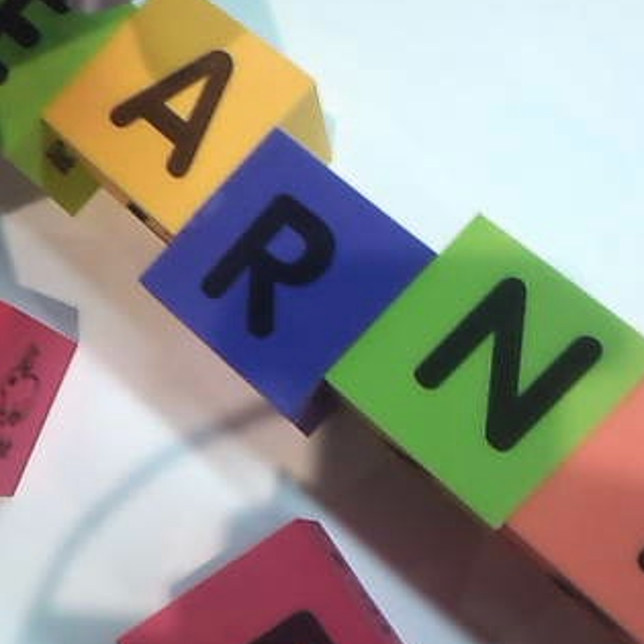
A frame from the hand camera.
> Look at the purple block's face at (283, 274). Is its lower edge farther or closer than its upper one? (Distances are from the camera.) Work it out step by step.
Normal (right, down, forward): (-0.09, -0.20, -0.98)
Result: Closer
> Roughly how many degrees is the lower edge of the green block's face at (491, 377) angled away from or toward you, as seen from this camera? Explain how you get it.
Normal (right, down, forward): (-0.08, -0.21, -0.97)
Result: 9 deg toward
